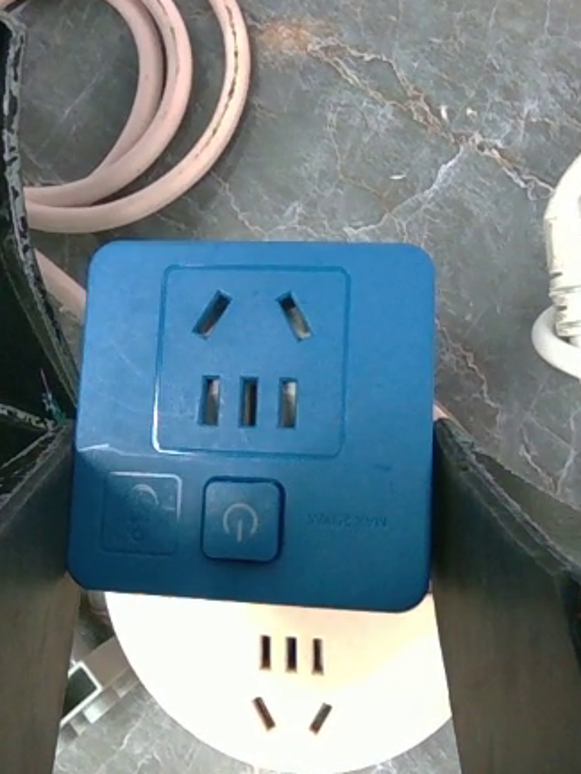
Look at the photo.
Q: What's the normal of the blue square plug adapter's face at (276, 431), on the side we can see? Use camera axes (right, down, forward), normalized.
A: [-0.08, -0.05, -1.00]
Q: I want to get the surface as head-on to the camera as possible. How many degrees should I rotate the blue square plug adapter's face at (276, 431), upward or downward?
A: 0°
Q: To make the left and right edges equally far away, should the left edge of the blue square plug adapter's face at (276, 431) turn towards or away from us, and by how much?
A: Turn it towards us by 5°
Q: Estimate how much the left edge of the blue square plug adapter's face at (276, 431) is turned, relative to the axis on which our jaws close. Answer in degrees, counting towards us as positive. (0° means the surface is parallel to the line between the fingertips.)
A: -6
